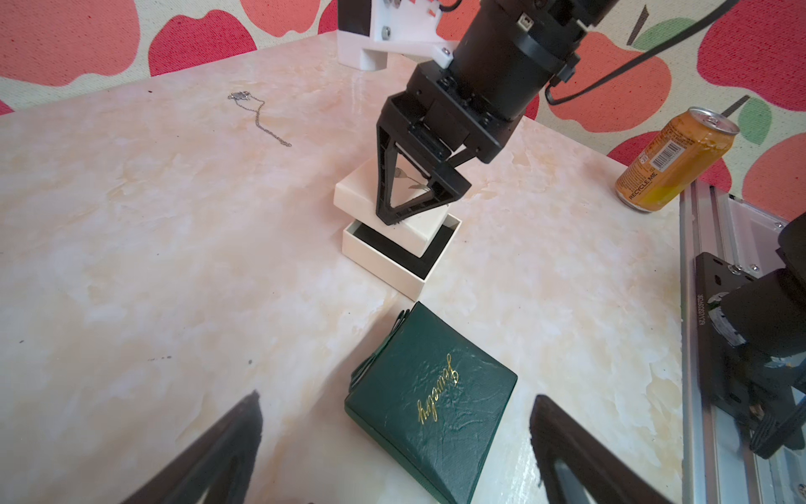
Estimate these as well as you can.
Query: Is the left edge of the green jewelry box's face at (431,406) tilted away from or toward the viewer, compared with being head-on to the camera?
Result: toward
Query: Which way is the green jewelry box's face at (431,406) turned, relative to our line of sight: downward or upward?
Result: up
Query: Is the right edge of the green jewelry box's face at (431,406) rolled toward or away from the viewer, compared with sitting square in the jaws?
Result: away
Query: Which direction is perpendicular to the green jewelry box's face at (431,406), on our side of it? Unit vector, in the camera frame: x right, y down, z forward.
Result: (0.17, -0.59, -0.79)
